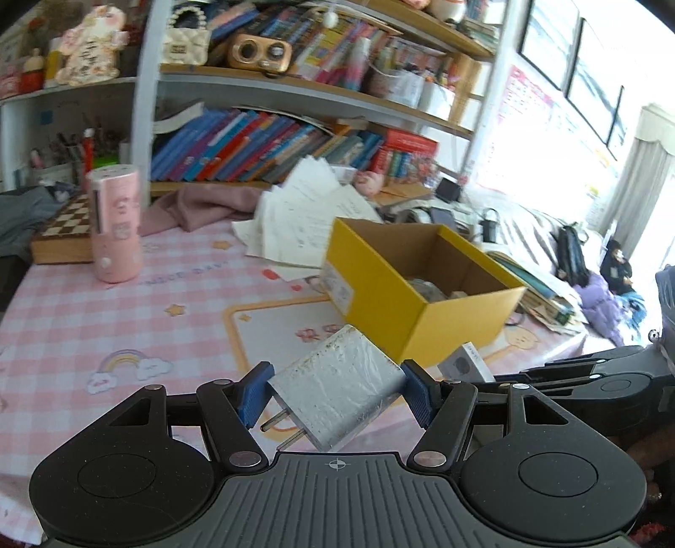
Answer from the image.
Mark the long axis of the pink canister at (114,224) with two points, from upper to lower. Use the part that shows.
(115,164) and (118,283)
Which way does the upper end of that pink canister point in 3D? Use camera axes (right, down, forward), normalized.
x=0.26, y=-0.86, z=-0.44
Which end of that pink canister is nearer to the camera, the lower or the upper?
Upper
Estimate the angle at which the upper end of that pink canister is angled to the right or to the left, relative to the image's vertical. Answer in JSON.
{"direction": "left", "degrees": 2}
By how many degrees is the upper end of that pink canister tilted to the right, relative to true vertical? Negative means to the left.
4
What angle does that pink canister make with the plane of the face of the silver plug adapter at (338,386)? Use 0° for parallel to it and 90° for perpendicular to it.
64°
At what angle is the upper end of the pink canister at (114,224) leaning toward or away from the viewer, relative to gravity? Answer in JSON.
{"direction": "away", "degrees": 2}
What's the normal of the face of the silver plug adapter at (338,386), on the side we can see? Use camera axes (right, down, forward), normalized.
x=0.05, y=-0.63, z=-0.77
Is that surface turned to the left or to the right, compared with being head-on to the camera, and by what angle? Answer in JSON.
{"direction": "right", "degrees": 3}
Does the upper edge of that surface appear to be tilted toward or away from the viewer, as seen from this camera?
Away
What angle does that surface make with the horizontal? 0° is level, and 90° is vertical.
22°
